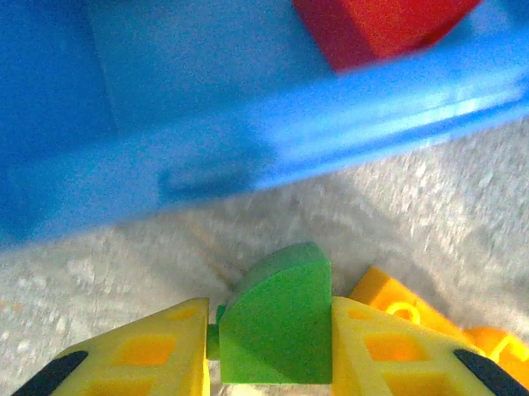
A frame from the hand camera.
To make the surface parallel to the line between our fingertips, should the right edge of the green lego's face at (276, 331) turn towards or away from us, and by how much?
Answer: Turn it away from us by 1°.
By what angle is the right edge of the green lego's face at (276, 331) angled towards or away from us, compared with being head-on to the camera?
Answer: 0°.
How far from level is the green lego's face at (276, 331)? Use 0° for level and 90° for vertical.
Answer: 7°.
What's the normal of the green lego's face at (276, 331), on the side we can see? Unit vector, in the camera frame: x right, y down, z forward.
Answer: x=-0.03, y=-0.05, z=-1.00
